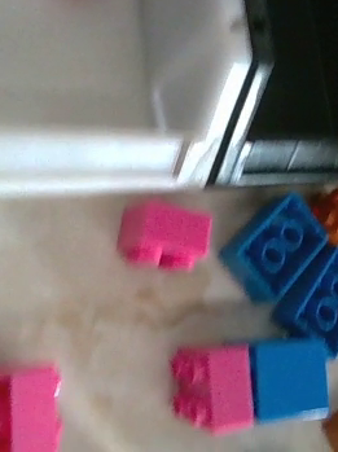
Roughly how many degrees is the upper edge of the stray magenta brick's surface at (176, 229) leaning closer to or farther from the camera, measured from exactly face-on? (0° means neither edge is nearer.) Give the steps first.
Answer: Normal (right, down, forward): x=0.41, y=-0.12, z=-0.90
Result: 7° farther from the camera.
